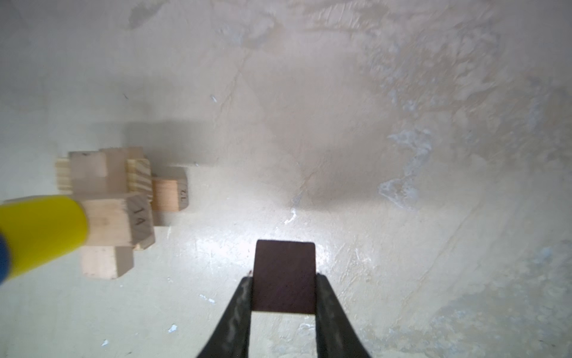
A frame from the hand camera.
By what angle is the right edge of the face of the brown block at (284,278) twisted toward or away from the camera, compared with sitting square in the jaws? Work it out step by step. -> Normal (right, down, forward): x=-0.02, y=-0.45, z=-0.89
Line between the fingertips: x=1.00, y=0.00, z=0.02
Result: 2° toward the camera
